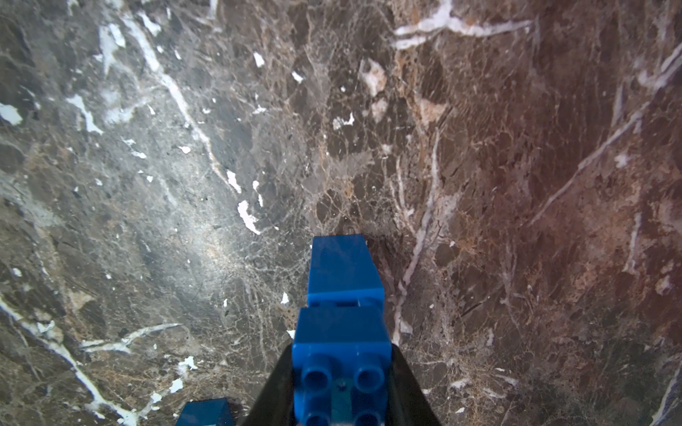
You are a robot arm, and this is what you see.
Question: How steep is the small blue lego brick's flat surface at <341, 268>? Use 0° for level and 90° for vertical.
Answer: 89°.

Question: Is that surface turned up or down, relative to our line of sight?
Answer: Up.

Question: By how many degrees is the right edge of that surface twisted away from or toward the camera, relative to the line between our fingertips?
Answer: 3° toward.

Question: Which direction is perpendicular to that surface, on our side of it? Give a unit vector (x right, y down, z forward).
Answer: [-0.05, -0.96, -0.29]

